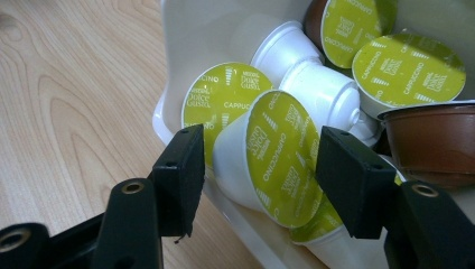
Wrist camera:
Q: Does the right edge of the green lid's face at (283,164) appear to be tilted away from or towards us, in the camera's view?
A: away from us
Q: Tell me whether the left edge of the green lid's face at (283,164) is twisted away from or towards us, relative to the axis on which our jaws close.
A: towards us
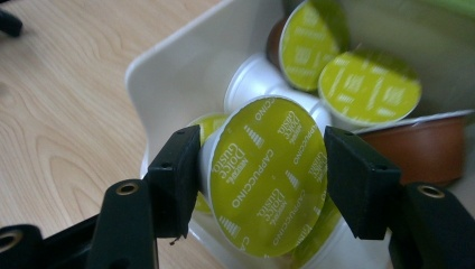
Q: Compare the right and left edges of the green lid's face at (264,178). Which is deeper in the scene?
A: the right edge
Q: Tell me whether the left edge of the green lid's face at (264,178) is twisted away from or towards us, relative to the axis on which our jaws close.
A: towards us
